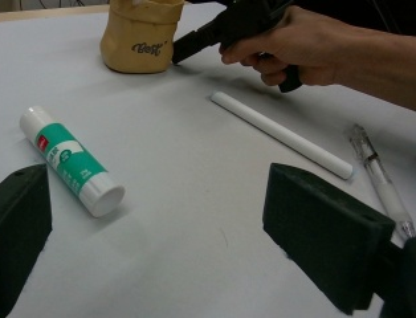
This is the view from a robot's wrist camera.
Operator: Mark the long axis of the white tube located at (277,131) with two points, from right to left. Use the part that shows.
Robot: (352,175) and (213,93)
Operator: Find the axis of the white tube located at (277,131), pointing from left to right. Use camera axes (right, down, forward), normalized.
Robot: [0.76, 0.57, -0.30]
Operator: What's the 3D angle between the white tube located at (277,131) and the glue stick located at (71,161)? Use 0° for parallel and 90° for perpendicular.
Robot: 2°
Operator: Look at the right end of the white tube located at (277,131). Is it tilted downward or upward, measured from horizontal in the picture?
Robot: Down
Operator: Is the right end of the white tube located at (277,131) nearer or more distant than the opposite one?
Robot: Nearer
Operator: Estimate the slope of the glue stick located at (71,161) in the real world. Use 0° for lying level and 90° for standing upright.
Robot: 1°
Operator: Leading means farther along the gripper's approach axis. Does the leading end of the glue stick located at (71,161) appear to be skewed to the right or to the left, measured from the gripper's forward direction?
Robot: Left
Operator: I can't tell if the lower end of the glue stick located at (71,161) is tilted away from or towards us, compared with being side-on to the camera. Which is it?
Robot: Towards
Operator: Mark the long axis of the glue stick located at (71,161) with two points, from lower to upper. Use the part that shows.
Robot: (113,209) and (26,110)
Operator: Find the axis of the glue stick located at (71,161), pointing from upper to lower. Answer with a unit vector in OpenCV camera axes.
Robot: [0.74, 0.60, -0.31]
